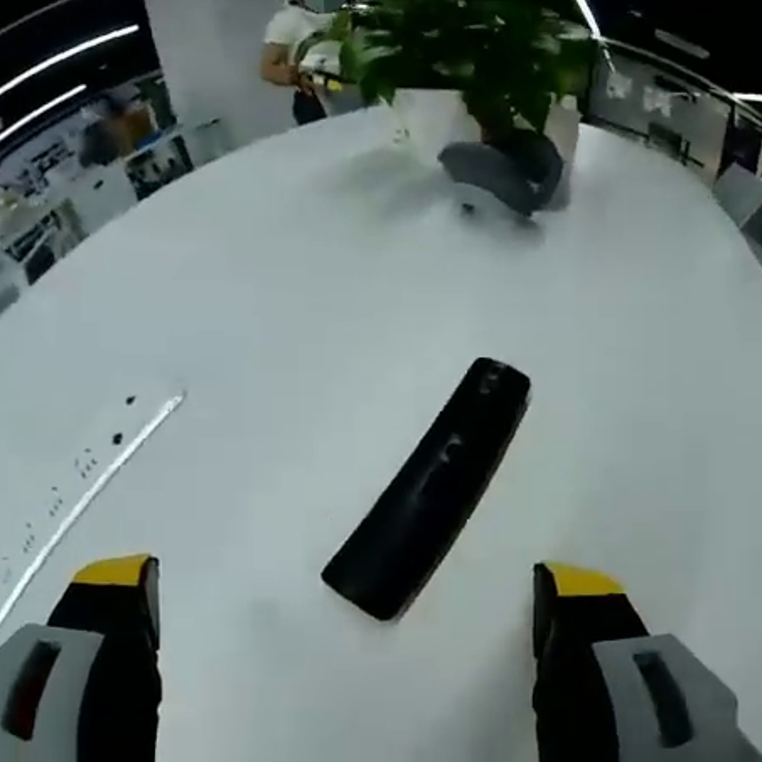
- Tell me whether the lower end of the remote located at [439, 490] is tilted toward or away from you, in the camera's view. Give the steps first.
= Ends: lower [356, 606]; upper [509, 365]
Axis, upper to lower (right, down, forward): x=-0.56, y=0.68, z=-0.48
Result: toward
